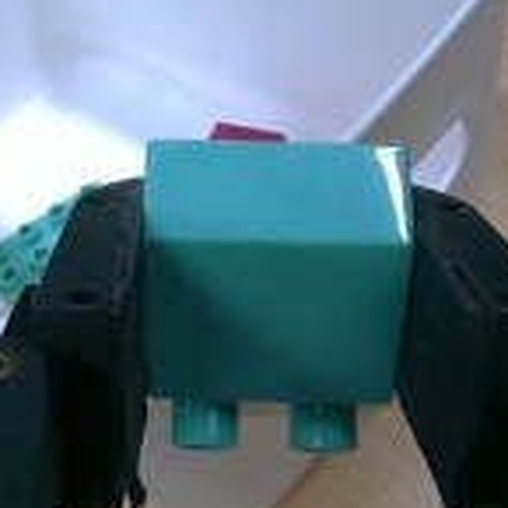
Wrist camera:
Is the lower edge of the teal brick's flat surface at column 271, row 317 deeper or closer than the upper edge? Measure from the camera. Deeper.
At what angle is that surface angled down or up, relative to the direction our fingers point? Down by 2 degrees.
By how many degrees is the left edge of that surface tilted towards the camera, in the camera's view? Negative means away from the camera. 2
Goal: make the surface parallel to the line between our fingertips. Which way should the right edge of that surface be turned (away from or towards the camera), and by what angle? Turn it away from the camera by 3 degrees.
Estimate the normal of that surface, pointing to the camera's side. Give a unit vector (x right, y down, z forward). x=0.01, y=0.37, z=-0.93
